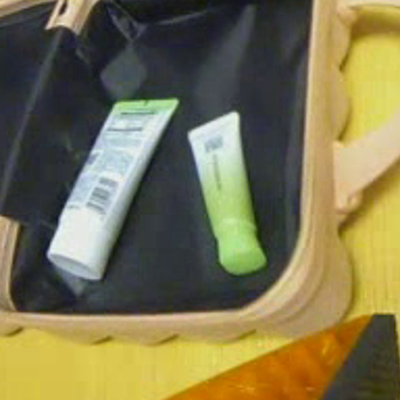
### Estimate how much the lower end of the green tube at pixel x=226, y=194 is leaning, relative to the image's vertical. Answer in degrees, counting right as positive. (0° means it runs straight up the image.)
12

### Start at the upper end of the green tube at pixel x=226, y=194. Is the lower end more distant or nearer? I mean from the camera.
Nearer

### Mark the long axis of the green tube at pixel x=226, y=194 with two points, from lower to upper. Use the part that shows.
x=246, y=274 and x=211, y=113

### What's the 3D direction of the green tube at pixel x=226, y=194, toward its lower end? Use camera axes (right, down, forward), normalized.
x=0.10, y=0.77, z=-0.63

